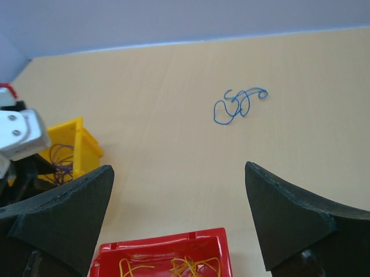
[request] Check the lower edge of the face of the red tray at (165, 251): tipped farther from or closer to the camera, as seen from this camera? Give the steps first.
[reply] Normal (right, down, forward): (0.03, 0.71, -0.71)
Result: Farther from the camera
